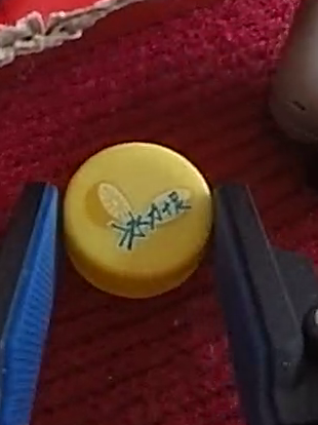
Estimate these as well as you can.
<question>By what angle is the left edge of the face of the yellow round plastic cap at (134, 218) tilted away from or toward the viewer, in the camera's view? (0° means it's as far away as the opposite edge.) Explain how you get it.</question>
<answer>Normal (right, down, forward): [0.07, -0.28, -0.96]
Result: 2 degrees toward.</answer>
